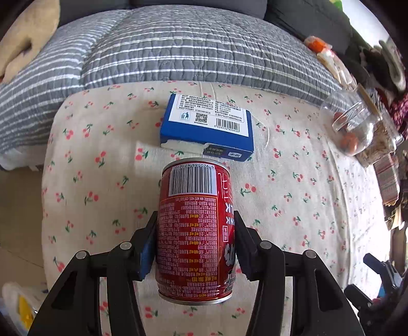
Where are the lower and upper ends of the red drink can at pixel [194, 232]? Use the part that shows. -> [192, 305] and [197, 157]
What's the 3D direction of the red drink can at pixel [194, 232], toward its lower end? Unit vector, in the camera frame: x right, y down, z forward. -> [-0.01, 0.89, -0.46]
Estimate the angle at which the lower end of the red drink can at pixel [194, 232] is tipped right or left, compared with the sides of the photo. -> left by 2 degrees
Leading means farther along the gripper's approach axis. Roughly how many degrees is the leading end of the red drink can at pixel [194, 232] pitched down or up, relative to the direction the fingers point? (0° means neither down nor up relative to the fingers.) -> up by 49 degrees
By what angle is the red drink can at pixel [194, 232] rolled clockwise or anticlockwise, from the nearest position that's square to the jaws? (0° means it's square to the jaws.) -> clockwise by 2 degrees
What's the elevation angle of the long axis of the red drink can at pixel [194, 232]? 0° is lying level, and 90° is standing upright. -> 5 degrees
